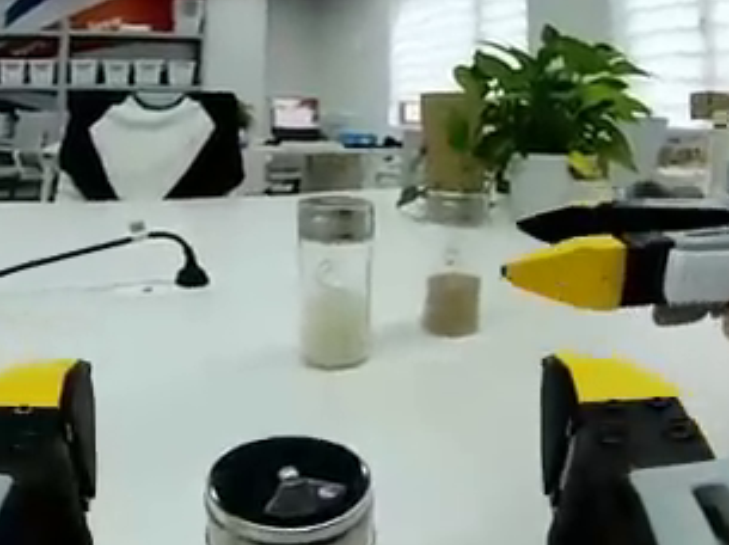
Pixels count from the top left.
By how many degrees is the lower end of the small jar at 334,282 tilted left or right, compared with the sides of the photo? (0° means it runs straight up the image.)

1 deg right

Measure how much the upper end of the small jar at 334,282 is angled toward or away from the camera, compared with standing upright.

1 deg toward the camera

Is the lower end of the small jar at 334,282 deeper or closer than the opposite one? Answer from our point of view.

deeper

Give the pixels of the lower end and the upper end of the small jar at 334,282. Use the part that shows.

336,367 and 333,197

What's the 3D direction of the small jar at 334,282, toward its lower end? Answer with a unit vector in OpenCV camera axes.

(0.00, 0.95, 0.31)

